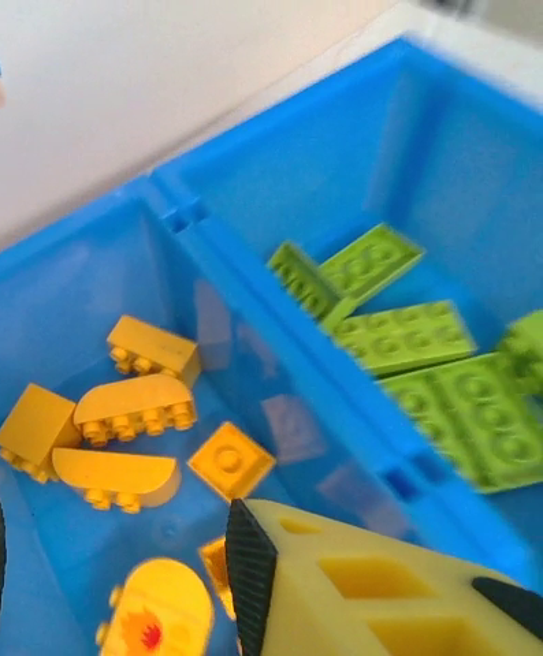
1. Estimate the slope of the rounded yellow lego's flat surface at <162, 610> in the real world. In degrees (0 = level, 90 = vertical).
1°
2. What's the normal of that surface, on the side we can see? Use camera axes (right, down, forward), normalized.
(0.02, -0.49, -0.87)
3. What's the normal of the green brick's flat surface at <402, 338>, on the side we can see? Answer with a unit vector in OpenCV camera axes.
(0.05, -0.48, -0.88)
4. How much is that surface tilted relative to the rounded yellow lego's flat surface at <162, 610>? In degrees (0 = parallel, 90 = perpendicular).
2°
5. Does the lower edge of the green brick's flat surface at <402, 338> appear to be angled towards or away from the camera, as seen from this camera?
towards the camera
